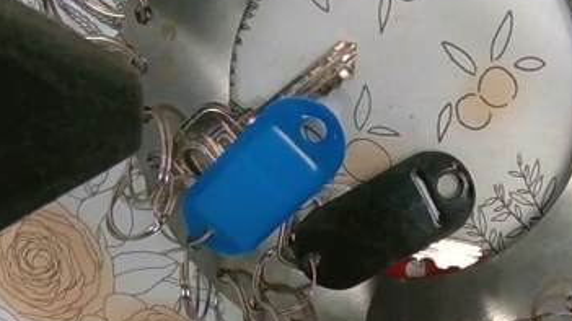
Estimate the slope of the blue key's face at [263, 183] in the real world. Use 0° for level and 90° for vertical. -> 4°
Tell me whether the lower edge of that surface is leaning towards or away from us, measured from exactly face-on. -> away from us
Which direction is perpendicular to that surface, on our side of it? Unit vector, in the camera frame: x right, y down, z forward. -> x=-0.21, y=0.24, z=-0.95
